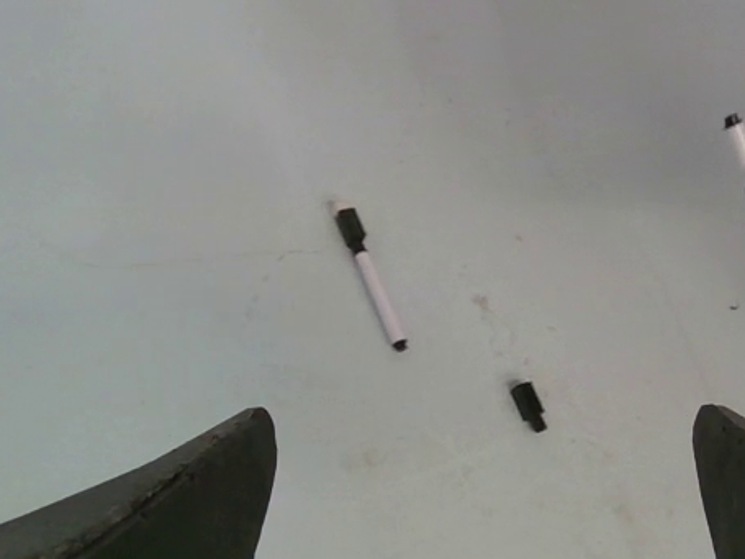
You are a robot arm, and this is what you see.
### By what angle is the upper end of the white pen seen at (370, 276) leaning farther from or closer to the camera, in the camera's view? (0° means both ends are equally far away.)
22° farther from the camera

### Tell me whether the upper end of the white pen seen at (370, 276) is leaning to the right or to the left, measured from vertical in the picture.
To the left

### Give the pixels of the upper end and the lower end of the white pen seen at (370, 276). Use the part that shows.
(337, 198) and (402, 351)

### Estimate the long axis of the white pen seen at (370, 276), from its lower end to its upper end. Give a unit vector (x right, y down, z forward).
[-0.36, -0.86, 0.37]

